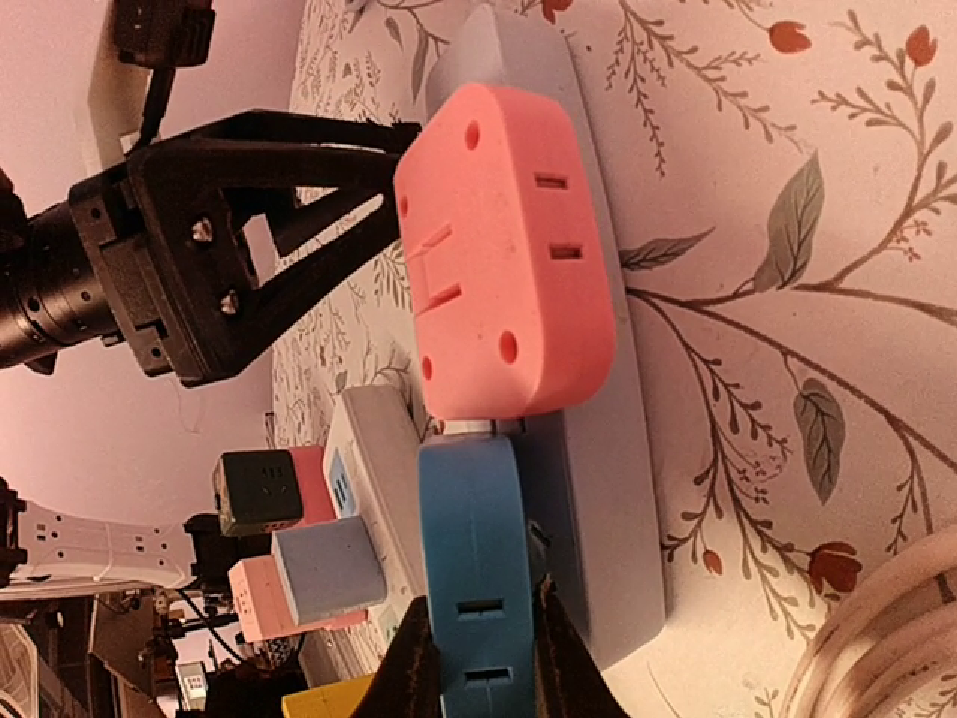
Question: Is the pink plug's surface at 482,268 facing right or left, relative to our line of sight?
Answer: Left.

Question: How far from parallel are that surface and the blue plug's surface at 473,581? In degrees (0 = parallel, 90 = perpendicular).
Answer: 59 degrees.

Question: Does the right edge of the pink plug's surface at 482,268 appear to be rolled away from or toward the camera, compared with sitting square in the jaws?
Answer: Toward the camera.

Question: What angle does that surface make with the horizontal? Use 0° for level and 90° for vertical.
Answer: 2 degrees.

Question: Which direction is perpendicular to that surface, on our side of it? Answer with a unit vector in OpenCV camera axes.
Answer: (-0.86, 0.10, -0.50)

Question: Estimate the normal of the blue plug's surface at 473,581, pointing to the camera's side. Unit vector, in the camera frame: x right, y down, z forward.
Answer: (-0.03, -0.13, -0.99)

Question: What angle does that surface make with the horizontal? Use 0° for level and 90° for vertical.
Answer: 58 degrees.

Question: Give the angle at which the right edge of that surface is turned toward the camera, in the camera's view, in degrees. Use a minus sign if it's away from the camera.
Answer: 3

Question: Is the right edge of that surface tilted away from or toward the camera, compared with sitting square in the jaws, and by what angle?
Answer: Toward the camera by 1 degree.

